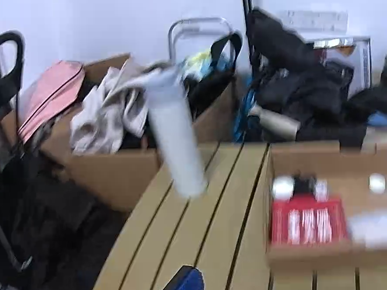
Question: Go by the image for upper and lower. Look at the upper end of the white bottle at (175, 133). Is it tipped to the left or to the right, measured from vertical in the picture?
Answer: to the left

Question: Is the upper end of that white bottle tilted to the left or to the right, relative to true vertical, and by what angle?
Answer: 1° to the right

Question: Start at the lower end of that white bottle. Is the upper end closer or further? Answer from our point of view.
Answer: closer

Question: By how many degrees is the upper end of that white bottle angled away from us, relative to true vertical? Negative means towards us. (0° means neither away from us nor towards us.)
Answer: -1

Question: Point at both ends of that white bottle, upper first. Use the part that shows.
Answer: (161, 69) and (194, 196)

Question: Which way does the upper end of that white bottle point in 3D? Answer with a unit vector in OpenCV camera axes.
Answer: [-0.22, -0.83, -0.51]

